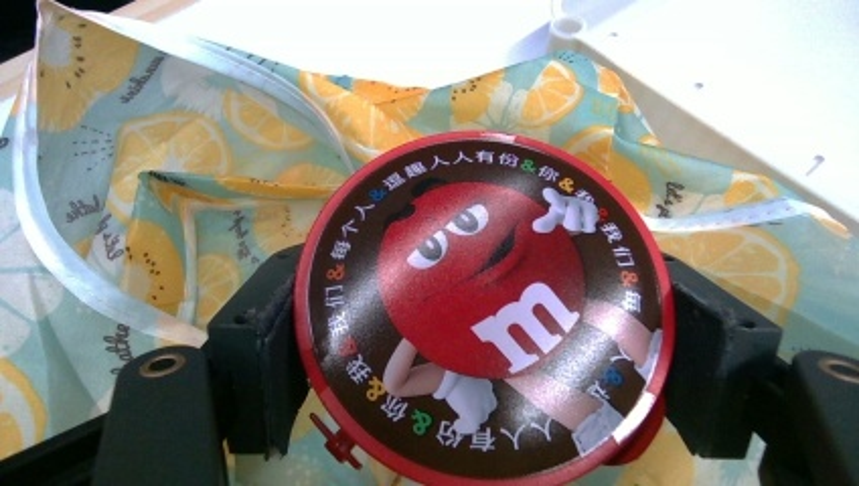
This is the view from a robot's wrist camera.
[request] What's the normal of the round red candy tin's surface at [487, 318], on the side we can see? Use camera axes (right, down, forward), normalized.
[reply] [0.02, -0.40, -0.92]
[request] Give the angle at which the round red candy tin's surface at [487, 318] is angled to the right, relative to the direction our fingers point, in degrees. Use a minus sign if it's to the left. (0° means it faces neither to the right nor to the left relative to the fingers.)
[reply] 1
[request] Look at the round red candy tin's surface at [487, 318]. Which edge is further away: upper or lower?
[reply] the upper edge
